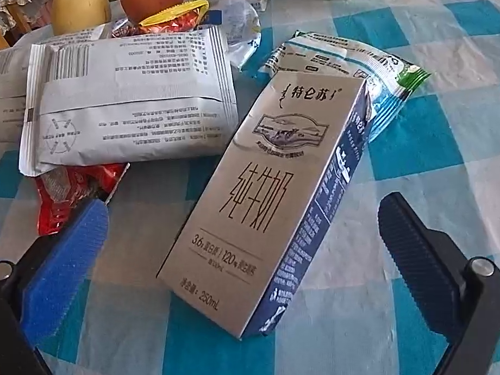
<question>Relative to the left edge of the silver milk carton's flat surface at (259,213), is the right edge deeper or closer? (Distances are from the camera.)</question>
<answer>closer</answer>
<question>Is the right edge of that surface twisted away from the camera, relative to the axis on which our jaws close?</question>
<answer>no</answer>
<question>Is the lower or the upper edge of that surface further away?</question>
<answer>the upper edge</answer>
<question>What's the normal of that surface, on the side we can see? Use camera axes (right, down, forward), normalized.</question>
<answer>x=-0.45, y=-0.38, z=-0.81</answer>
